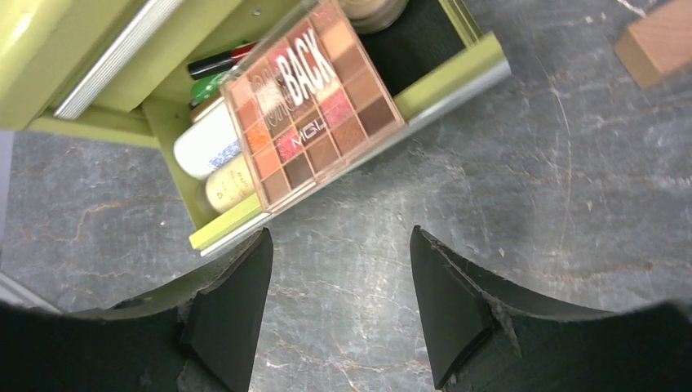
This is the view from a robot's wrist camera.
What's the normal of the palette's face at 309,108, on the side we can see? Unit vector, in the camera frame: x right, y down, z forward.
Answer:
[-0.46, -0.07, -0.88]
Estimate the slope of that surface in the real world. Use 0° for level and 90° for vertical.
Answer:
3 deg
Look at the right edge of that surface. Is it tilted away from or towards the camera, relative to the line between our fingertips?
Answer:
towards the camera
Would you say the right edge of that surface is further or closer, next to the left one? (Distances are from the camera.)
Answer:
closer
